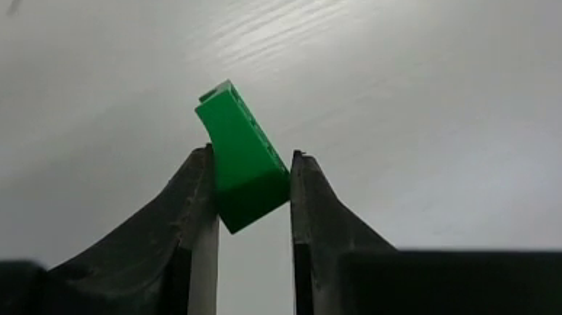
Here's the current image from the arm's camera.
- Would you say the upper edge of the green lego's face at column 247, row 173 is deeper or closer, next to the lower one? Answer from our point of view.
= closer
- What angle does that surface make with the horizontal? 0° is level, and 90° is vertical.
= 9 degrees
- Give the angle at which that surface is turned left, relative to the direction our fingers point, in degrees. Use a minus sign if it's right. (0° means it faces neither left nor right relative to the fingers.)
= -7
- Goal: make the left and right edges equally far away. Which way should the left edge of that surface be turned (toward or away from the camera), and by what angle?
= turn it 2 degrees away from the camera
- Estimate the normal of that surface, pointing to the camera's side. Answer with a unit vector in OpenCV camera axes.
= x=0.08, y=0.22, z=-0.97
